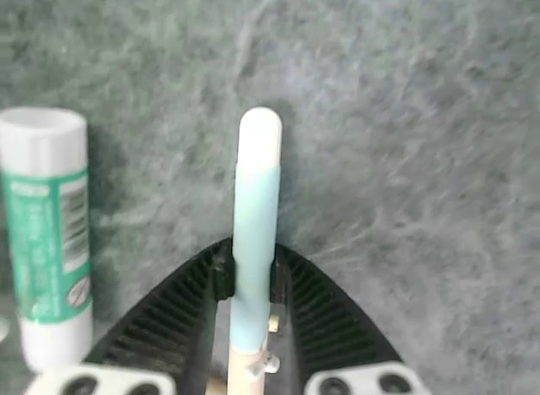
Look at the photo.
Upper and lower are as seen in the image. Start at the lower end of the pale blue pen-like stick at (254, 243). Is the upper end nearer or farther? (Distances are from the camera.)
nearer
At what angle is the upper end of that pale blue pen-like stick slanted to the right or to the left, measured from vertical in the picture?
to the right by 3 deg
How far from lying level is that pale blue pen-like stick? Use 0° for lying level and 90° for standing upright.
2 deg
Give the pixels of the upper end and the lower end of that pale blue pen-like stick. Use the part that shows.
(262, 107) and (245, 394)
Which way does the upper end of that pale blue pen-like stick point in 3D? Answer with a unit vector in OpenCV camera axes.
[0.07, -0.94, -0.34]
